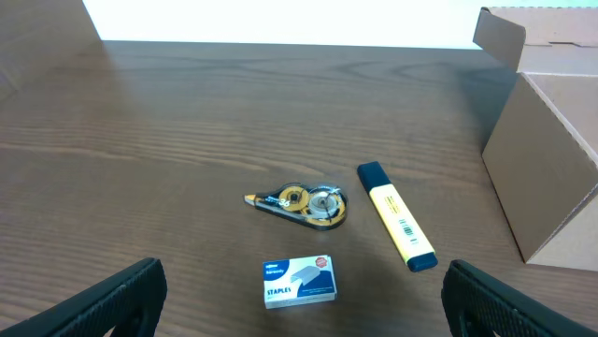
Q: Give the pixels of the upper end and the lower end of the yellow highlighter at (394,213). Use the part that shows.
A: (365,162) and (426,269)
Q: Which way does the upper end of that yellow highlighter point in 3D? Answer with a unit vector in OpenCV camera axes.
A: (-0.23, -0.67, 0.70)
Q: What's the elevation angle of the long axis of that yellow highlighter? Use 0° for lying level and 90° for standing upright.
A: 1 degree
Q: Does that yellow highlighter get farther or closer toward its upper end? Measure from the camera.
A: farther
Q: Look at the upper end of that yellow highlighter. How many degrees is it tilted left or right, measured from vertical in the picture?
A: 30 degrees left
